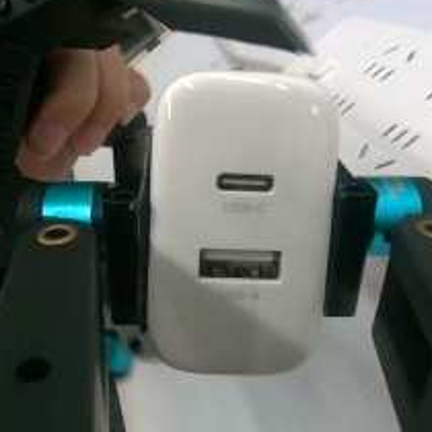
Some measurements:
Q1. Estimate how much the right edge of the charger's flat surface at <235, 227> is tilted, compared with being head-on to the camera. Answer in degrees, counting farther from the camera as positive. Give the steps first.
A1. Normal (right, down, forward): (0.04, 0.20, -0.98)
Result: 5

